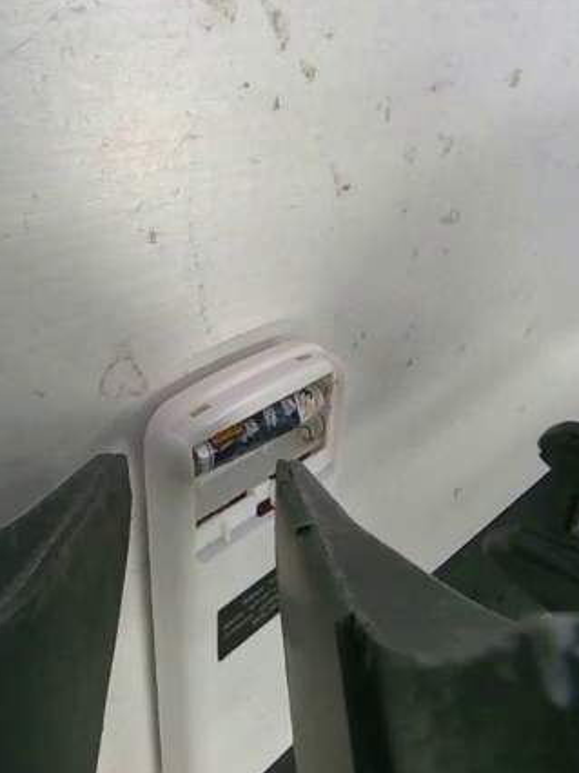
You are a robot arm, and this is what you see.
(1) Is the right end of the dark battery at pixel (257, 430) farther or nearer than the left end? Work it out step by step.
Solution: Ends: right (323, 396); left (191, 463)
Axis, left to right (right, down, forward): (0.63, -0.30, 0.72)
Result: farther
